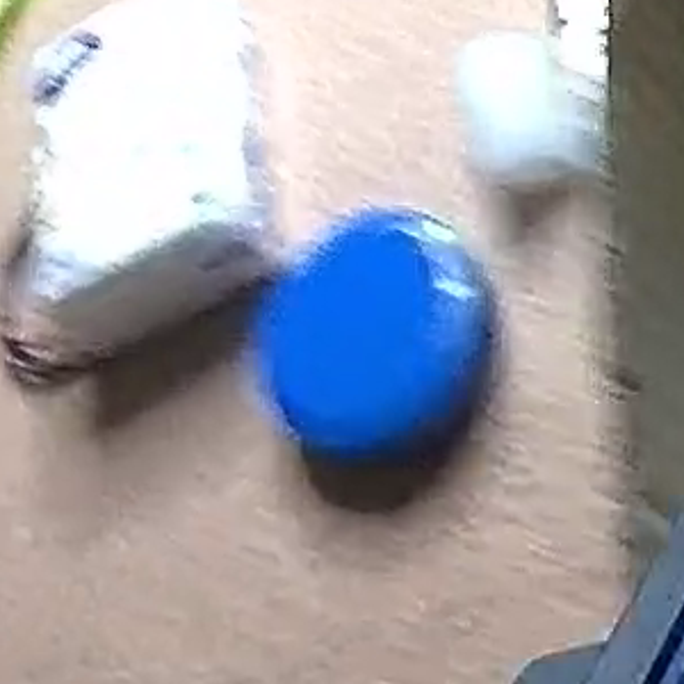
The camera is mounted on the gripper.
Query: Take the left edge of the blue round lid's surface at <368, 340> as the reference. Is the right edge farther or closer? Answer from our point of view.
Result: Closer.
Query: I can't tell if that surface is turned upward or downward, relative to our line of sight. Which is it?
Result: Up.
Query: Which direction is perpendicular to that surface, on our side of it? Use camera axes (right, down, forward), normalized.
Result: (-0.54, -0.38, -0.75)
